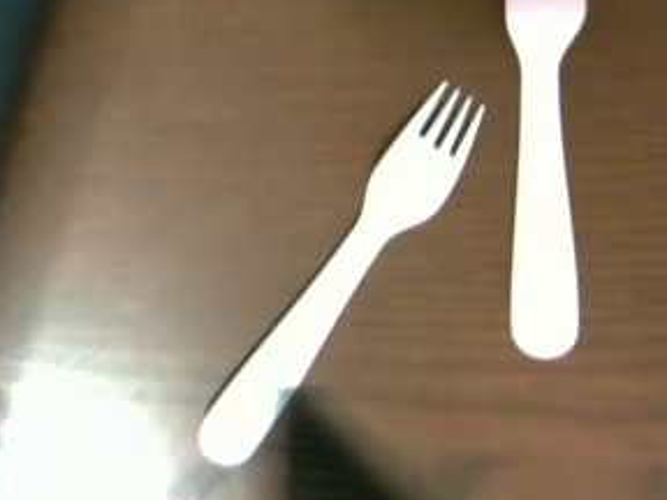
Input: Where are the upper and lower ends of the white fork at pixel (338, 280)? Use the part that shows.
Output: (470, 97) and (209, 459)
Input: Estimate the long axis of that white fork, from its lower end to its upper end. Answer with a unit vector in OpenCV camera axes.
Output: (0.58, -0.82, -0.03)
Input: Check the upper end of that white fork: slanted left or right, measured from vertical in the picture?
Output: Right
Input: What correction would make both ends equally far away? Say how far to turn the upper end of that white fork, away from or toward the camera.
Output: Turn it away from the camera by 4 deg
